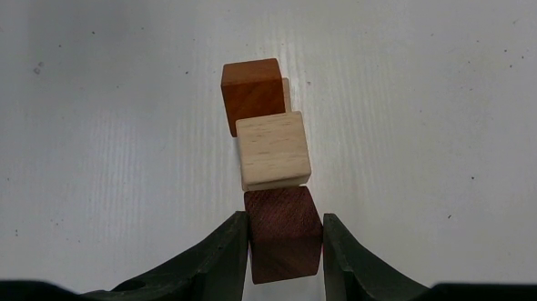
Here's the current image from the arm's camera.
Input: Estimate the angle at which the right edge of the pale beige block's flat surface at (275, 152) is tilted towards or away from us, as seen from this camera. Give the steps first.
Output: Normal (right, down, forward): x=-0.05, y=-0.22, z=-0.97
Result: Towards by 2 deg.
